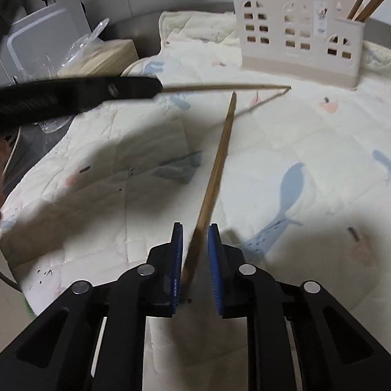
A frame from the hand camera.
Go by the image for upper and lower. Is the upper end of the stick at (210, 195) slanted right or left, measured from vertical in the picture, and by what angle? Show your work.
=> Ends: upper (235, 92); lower (181, 295)
Result: 15 deg right
